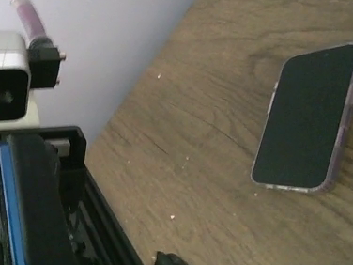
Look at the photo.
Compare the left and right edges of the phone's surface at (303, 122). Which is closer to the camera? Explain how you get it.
Normal (right, down, forward): x=-0.67, y=-0.43, z=-0.61
Result: Right
